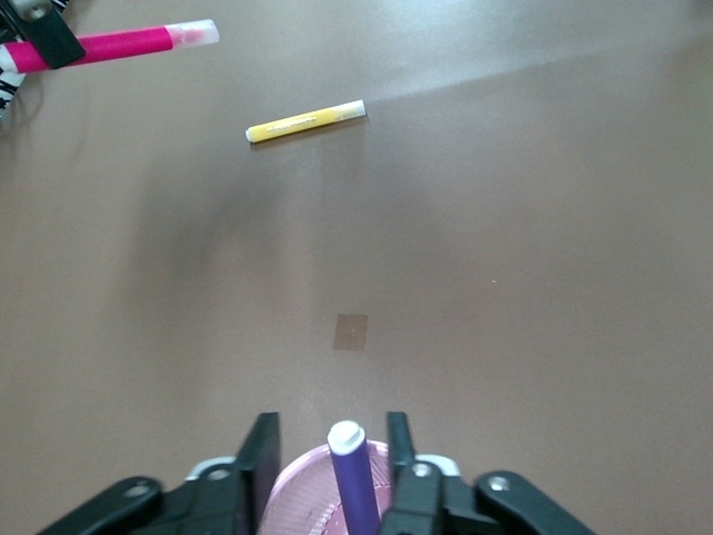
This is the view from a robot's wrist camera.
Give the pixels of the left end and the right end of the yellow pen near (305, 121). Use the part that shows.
(246, 136) and (364, 107)
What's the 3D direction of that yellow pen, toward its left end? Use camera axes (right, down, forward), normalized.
x=-0.97, y=0.24, z=0.02
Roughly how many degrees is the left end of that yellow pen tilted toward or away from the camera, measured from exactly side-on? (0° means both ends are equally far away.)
Away by 3 degrees
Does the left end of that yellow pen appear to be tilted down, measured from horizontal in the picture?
Yes
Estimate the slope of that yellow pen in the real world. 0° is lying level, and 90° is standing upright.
1 degree
